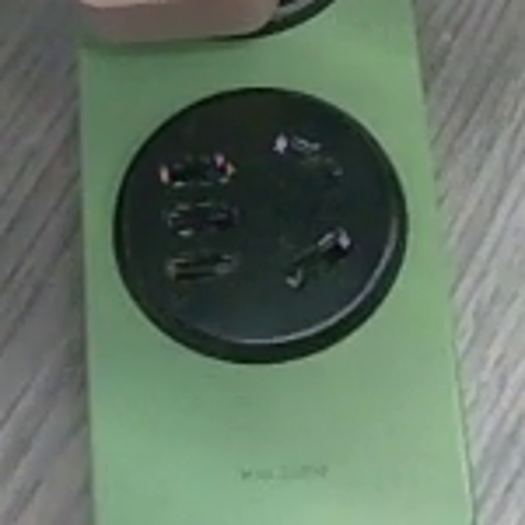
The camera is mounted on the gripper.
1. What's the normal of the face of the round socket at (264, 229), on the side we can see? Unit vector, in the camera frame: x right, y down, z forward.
x=-0.04, y=-0.34, z=-0.94
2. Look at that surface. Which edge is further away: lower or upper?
the upper edge
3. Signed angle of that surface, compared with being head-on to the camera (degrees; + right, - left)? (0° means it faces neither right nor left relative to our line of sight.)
-2
